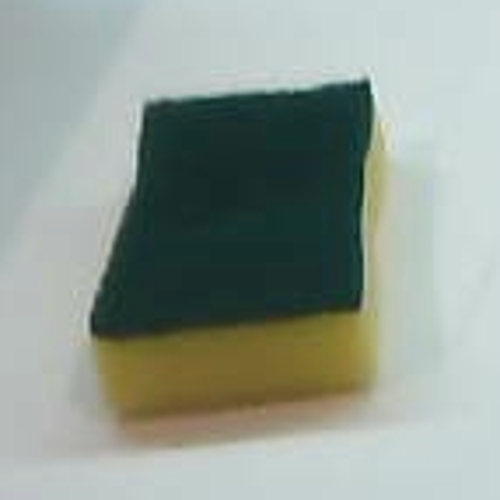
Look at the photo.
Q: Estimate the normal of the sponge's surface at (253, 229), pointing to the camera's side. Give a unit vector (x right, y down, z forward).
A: [-0.18, -0.77, -0.62]
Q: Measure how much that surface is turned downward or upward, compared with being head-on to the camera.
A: up by 52 degrees
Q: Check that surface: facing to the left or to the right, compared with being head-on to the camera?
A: left
